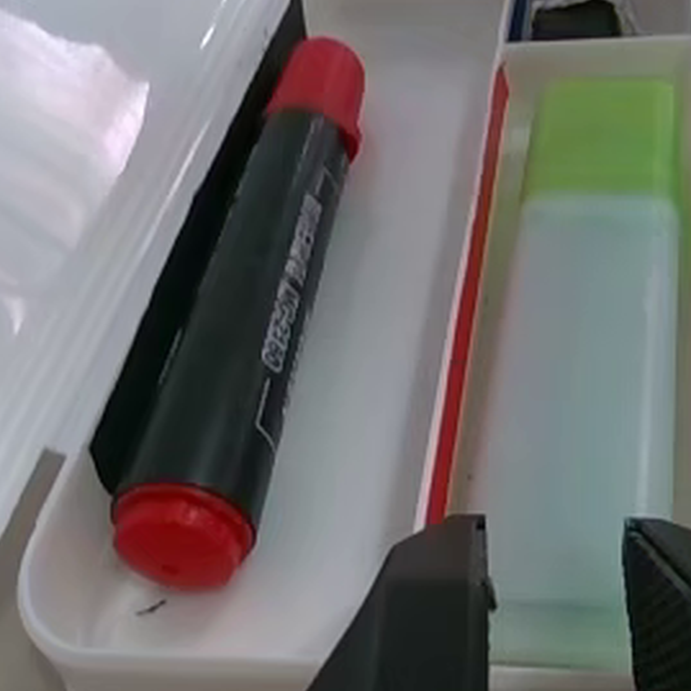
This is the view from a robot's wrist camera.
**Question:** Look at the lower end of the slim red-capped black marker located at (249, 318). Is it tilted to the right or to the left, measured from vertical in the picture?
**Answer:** To the left

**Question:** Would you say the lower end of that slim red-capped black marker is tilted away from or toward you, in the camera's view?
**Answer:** Toward me

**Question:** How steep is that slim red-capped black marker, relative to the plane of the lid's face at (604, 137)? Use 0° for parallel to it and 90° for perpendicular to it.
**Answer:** 1 deg

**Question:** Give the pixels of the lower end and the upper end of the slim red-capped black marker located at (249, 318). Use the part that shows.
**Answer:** (162, 584) and (341, 43)

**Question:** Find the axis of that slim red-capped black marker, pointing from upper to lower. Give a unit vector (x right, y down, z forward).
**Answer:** (-0.17, 0.68, -0.71)

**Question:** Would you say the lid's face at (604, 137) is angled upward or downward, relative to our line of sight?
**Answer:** Upward

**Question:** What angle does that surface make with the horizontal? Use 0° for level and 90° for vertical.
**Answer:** 1 deg

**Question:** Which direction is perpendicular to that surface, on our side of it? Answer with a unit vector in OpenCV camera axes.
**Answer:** (-0.16, -0.73, -0.67)

